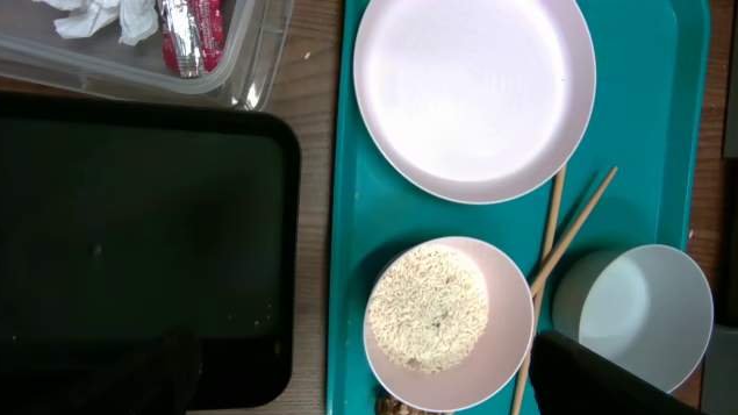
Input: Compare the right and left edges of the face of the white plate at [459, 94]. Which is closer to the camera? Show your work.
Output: Normal (right, down, forward): (0.18, 0.05, -0.98)
Result: Left
